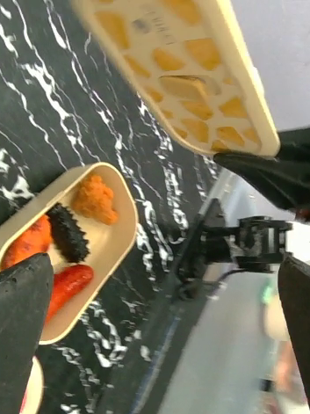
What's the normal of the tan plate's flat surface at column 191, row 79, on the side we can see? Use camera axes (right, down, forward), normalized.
[-0.40, 0.87, -0.30]
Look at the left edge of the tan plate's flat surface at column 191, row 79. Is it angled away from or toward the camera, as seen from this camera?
Away.
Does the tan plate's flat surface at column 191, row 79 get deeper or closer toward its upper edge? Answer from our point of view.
Closer.
